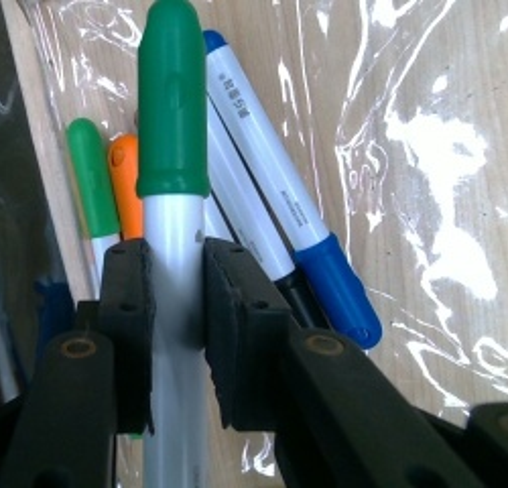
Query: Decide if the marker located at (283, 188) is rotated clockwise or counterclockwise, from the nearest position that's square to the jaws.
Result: counterclockwise
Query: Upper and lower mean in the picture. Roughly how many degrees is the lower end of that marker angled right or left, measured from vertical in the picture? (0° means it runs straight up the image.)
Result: 28 deg right
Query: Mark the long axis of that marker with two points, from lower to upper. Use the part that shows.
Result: (367, 347) and (201, 35)
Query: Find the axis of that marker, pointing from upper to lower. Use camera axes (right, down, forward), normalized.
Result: [0.46, 0.88, 0.13]
